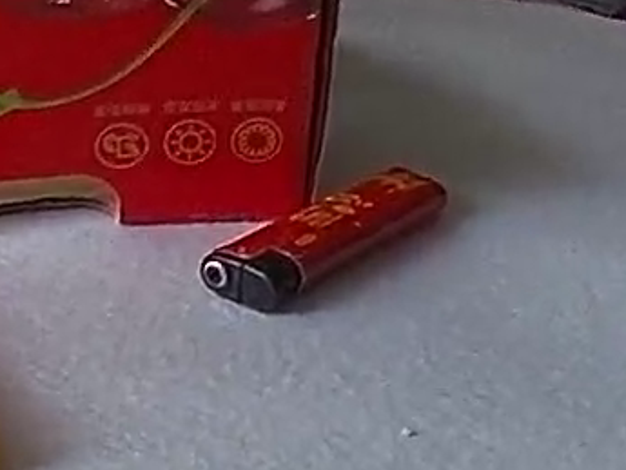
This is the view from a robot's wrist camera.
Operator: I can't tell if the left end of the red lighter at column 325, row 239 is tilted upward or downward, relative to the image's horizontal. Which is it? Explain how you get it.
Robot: Ends: left column 214, row 301; right column 439, row 180
Result: Downward.
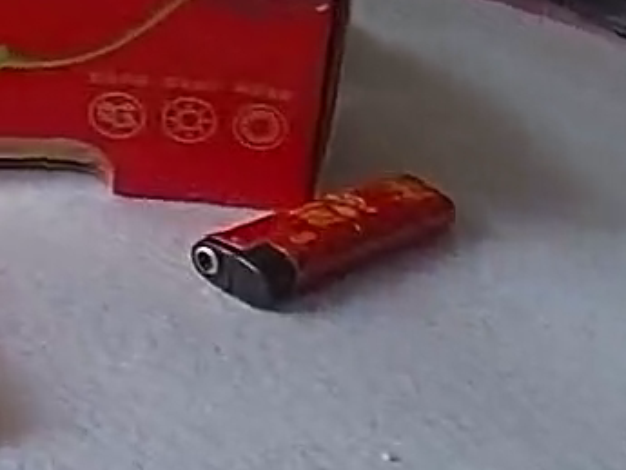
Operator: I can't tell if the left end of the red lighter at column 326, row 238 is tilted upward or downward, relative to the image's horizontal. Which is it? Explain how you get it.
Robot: Ends: left column 205, row 288; right column 448, row 194
Result: Downward.
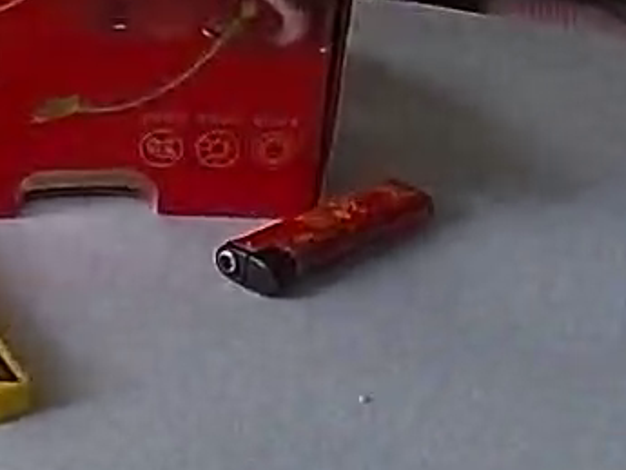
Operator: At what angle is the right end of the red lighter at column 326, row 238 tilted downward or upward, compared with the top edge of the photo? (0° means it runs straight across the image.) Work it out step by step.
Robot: Ends: right column 429, row 196; left column 225, row 283
Result: Upward by 23 degrees.
